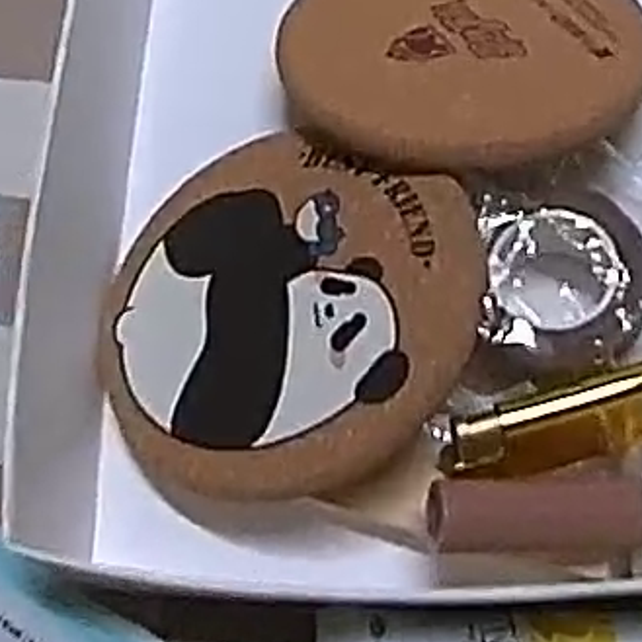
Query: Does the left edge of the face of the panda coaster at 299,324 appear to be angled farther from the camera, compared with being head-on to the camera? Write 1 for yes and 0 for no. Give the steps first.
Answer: Normal (right, down, forward): [-0.43, -0.43, -0.79]
Result: 1
